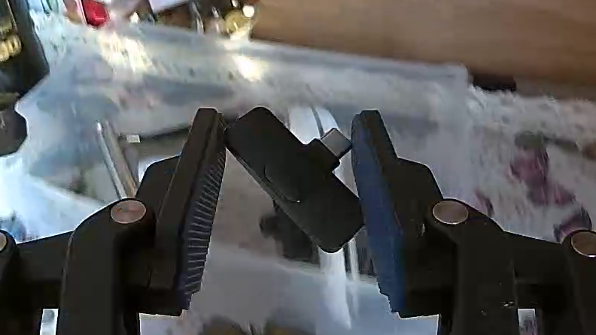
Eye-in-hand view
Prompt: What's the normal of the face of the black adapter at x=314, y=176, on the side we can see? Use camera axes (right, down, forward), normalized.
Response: x=-0.01, y=-0.23, z=-0.97

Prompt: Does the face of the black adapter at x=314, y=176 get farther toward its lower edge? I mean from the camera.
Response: Nope

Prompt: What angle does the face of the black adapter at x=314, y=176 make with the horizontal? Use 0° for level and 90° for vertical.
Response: 27°

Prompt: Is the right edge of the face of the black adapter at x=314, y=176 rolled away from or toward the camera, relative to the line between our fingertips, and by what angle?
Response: Toward by 2°

